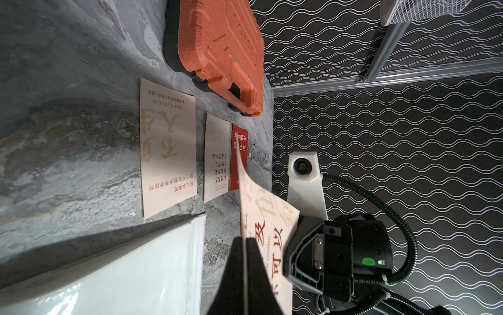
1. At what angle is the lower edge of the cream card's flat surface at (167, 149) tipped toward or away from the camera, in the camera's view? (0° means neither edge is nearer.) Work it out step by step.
Normal (right, down, forward): (0.95, 0.01, -0.33)
Result: 0 degrees
